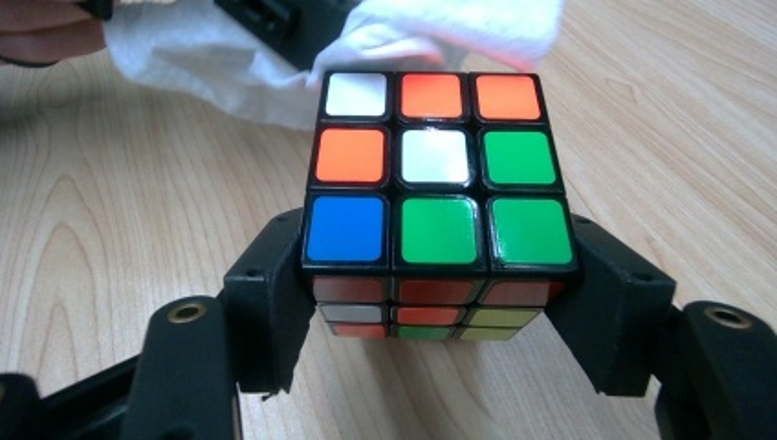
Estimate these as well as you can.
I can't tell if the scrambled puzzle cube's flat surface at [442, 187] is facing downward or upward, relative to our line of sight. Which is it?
upward
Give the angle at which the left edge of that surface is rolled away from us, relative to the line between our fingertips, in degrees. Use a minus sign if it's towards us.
1
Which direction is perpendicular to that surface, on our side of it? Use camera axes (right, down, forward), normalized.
x=0.00, y=-0.47, z=-0.89
